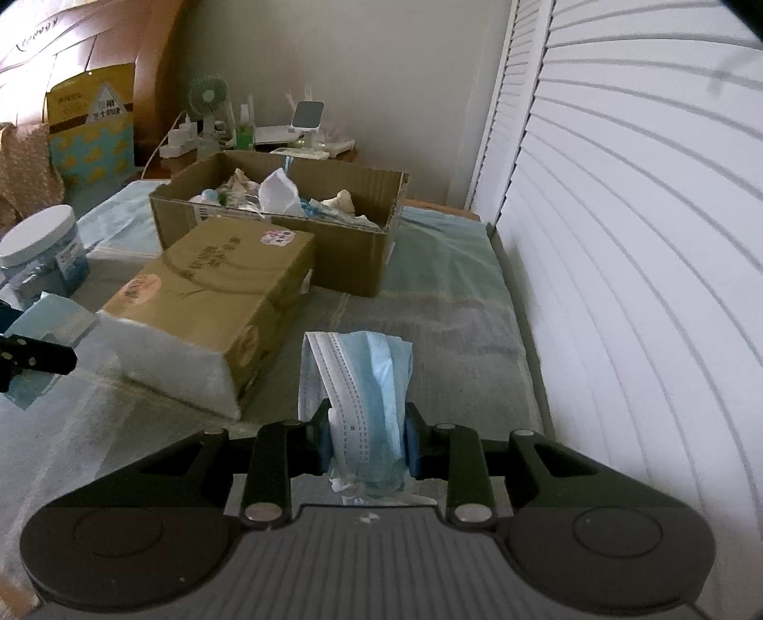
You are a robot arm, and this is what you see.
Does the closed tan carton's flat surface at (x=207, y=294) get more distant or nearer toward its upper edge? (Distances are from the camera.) More distant.
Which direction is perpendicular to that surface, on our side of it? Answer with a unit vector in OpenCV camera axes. (0.17, -0.75, -0.63)
